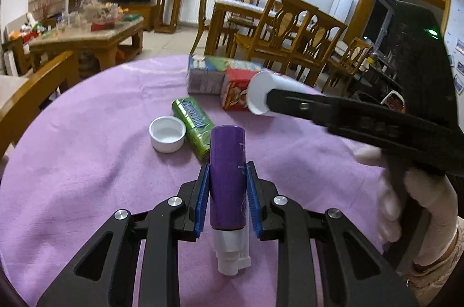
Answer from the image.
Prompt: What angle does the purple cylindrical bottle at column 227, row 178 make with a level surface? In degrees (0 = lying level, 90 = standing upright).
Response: 30 deg

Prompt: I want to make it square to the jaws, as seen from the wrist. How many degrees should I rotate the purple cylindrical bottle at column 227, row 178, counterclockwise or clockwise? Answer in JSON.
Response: {"turn": "none", "degrees": 0}

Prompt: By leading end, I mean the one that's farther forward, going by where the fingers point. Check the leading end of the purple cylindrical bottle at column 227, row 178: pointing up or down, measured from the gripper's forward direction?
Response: Up

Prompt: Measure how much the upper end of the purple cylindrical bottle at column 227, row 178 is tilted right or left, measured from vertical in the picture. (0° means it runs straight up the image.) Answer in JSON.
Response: {"direction": "none", "degrees": 0}

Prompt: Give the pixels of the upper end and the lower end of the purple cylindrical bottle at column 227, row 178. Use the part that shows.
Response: column 227, row 125 and column 227, row 230

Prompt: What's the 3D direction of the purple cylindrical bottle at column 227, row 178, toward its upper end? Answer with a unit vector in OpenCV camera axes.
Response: x=-0.01, y=-1.00, z=0.08

